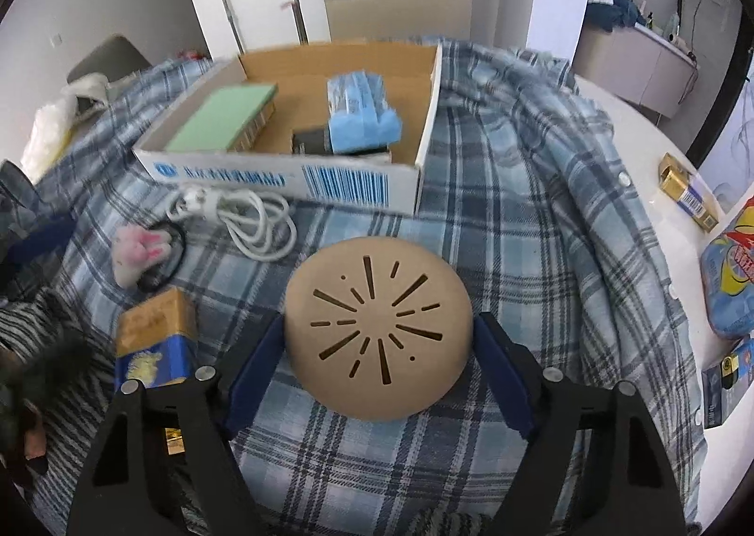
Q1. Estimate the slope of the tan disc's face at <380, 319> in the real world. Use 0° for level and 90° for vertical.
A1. 1°

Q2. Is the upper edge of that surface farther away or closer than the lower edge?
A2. Farther away

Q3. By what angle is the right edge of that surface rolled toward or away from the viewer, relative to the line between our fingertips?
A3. Toward the viewer by 3°

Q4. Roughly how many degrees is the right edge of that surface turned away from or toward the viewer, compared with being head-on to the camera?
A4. Toward the viewer by 2°

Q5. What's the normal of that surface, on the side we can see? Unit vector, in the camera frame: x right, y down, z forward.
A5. [-0.04, -0.44, -0.90]

